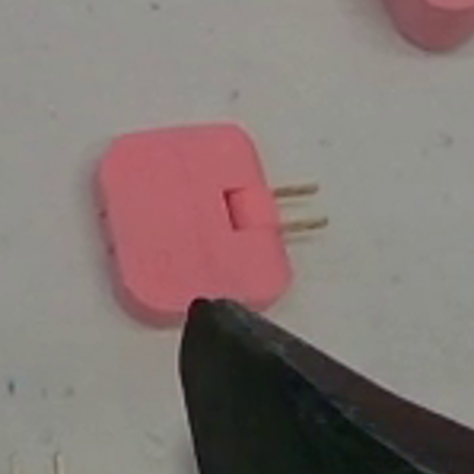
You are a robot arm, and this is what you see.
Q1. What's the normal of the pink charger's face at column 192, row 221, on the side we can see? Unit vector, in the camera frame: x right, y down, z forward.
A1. (0.26, -0.37, -0.89)

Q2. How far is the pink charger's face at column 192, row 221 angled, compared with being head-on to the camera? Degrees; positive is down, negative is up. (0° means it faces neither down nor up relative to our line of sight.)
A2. -23

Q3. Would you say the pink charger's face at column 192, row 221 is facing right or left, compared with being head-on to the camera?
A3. right

